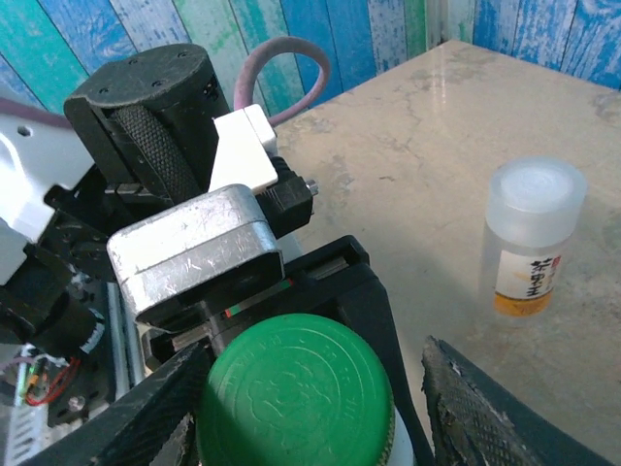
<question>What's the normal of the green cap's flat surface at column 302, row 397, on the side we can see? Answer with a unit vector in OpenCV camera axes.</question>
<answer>[-0.10, -0.58, -0.81]</answer>
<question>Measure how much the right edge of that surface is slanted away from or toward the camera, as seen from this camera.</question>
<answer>Toward by 7 degrees</answer>
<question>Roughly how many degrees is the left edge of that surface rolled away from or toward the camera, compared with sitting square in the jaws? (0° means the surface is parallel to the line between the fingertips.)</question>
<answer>Away by 4 degrees</answer>
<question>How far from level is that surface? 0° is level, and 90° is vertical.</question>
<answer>12 degrees</answer>
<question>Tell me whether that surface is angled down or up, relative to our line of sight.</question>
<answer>Up</answer>
